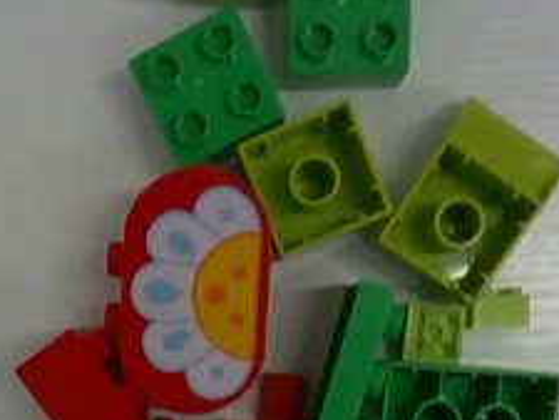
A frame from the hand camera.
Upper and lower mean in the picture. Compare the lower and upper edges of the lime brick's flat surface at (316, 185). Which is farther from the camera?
Upper.

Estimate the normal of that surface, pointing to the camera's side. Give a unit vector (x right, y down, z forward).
x=-0.04, y=-0.13, z=-0.99

